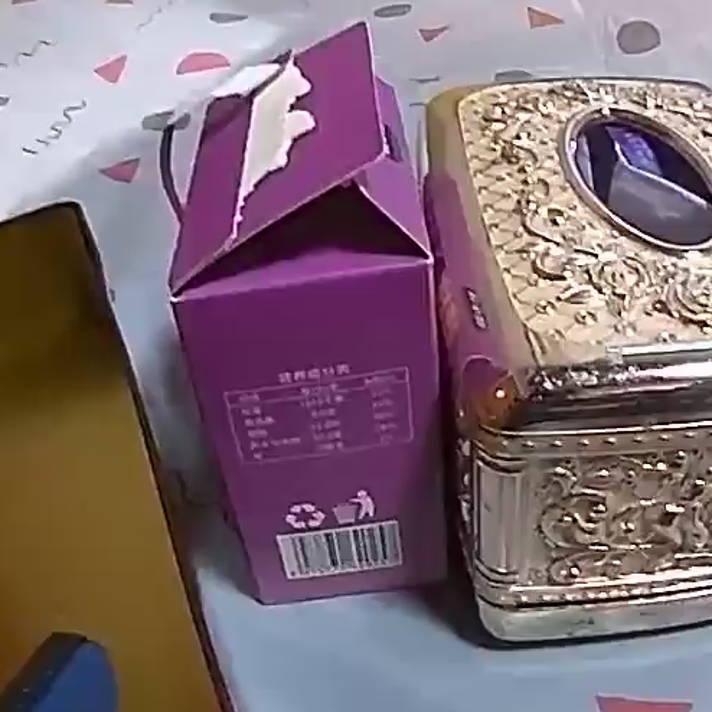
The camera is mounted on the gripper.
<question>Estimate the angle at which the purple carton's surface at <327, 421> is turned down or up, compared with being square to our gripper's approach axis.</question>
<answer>down by 25°</answer>
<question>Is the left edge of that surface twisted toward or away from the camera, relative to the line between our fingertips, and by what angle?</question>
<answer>toward by 12°</answer>
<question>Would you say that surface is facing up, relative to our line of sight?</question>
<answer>no</answer>
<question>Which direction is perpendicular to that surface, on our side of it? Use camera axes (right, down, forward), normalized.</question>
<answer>[0.10, 0.62, -0.78]</answer>
